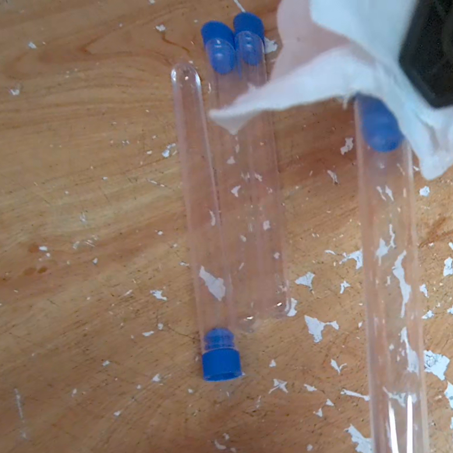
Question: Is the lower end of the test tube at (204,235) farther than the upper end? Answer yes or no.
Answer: No

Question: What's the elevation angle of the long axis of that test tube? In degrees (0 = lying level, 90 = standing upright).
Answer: 2°

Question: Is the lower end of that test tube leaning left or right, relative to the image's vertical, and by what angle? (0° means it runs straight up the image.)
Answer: 8° right

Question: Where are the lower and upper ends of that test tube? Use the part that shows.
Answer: (224,380) and (181,62)

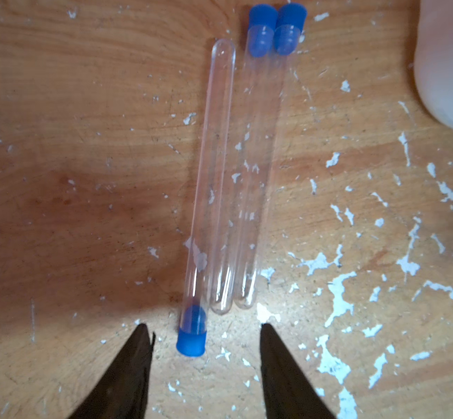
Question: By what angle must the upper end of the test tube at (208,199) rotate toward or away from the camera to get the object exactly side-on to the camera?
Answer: Turn it 3° toward the camera

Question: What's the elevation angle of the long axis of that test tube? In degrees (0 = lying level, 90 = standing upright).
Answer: 1°

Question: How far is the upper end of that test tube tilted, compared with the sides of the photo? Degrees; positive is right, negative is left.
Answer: 6

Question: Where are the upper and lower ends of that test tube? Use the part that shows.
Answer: (225,39) and (191,356)

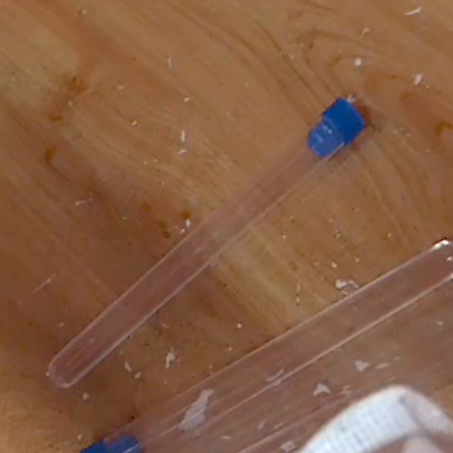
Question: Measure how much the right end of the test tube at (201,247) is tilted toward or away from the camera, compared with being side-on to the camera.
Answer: 7° away

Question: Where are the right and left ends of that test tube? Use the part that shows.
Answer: (358,109) and (50,379)

